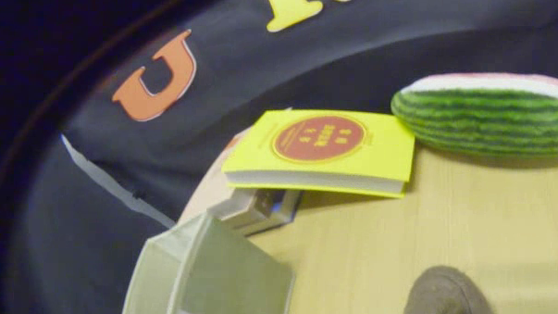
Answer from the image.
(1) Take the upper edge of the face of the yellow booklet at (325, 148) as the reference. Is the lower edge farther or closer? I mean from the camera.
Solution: Closer
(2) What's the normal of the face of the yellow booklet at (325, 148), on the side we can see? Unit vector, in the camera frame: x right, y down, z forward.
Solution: (-0.16, -0.75, -0.64)
